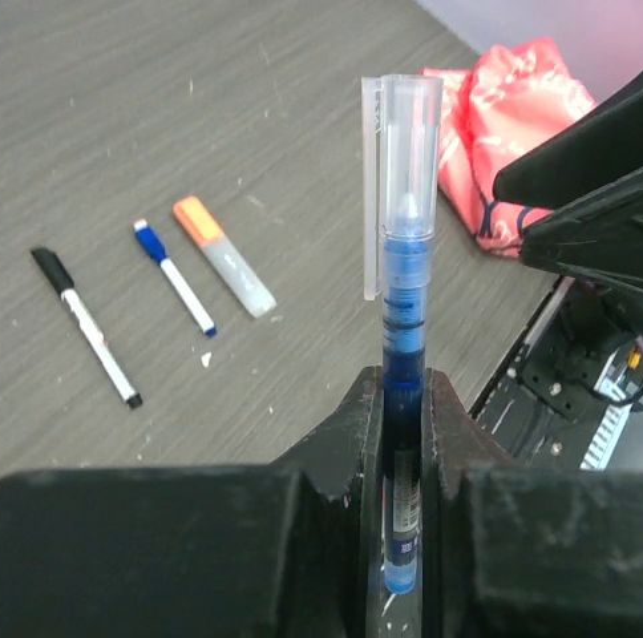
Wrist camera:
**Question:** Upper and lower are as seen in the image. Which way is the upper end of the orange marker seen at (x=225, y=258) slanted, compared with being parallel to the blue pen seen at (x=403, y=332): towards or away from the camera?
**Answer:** away

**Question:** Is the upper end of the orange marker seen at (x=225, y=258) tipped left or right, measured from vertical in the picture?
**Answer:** left

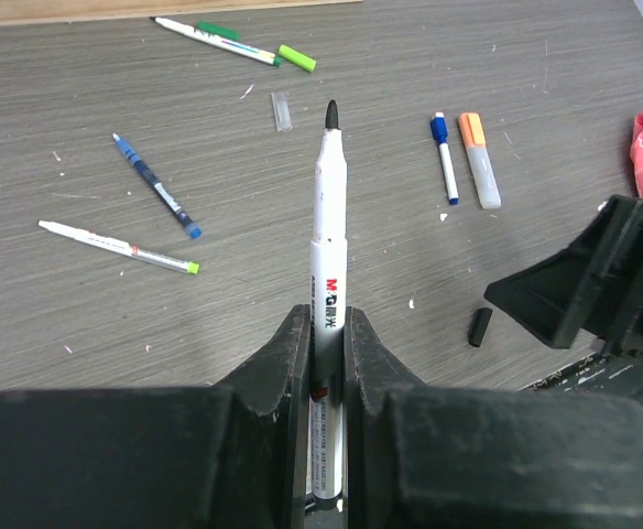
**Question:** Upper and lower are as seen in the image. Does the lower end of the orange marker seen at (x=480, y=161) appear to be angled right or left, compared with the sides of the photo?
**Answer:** right

